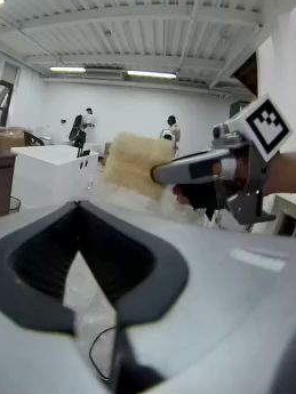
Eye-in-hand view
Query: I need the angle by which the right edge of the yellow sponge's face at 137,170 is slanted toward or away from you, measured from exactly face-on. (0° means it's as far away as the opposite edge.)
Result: 3° away
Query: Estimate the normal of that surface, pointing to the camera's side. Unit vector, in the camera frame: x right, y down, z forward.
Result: x=0.10, y=0.15, z=-0.98
